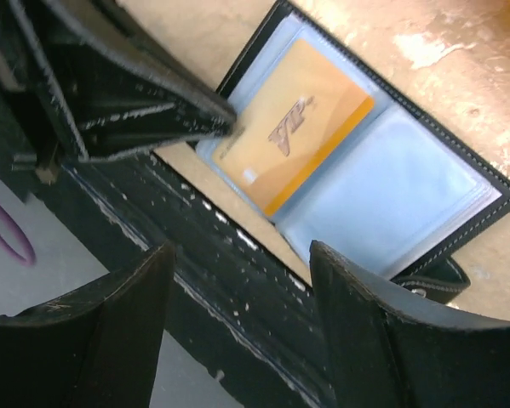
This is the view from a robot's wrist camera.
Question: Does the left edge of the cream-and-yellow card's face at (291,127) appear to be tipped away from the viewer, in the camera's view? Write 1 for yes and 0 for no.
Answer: 1

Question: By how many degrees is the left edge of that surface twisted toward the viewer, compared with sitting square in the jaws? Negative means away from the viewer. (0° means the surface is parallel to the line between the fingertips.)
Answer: -28

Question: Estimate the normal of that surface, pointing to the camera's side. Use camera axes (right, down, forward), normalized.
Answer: x=-0.44, y=0.11, z=-0.89

